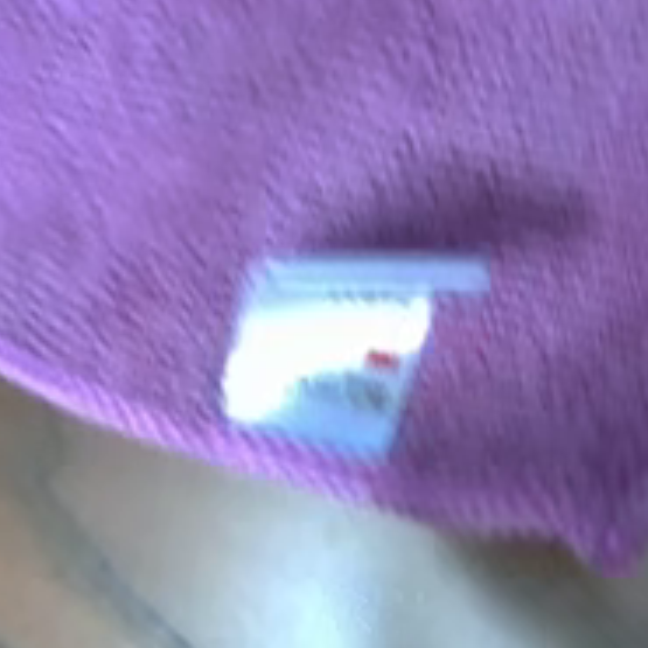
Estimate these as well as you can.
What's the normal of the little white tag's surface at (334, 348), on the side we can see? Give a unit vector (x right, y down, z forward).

x=-0.26, y=-0.04, z=-0.97

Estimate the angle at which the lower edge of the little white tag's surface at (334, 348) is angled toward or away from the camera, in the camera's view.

1° toward

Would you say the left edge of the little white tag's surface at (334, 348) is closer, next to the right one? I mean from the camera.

no

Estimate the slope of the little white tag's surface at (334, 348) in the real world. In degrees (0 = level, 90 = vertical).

11°

